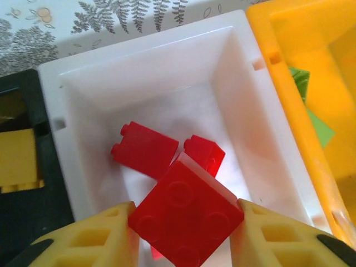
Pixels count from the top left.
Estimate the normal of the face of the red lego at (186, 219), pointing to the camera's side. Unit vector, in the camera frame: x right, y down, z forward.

x=-0.03, y=0.03, z=-1.00

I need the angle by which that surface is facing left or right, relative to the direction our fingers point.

Left by 1 deg

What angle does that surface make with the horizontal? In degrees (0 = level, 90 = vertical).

10 deg

